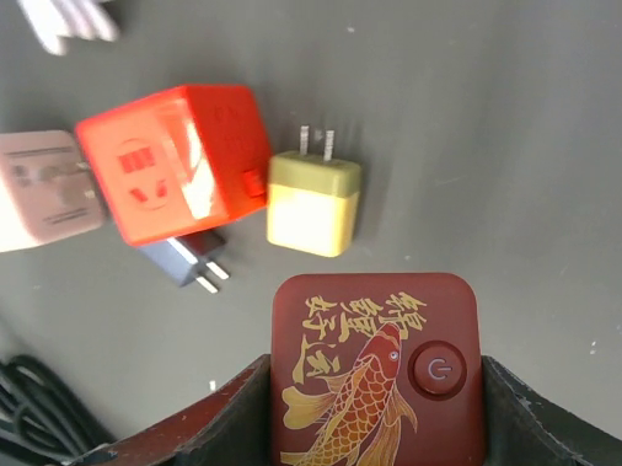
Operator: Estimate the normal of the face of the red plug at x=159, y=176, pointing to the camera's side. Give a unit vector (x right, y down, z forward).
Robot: x=-0.37, y=0.25, z=-0.89
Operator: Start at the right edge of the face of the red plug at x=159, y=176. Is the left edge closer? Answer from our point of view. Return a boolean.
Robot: False
